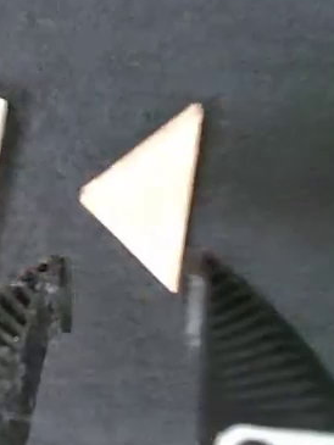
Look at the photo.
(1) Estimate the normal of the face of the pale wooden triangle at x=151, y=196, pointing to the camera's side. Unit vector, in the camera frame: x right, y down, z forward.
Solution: (0.01, 0.55, -0.83)
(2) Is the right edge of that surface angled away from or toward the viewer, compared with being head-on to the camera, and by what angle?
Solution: Toward by 1°
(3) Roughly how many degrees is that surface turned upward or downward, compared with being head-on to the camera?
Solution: Down by 31°
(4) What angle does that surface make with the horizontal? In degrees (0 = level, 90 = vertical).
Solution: 1°
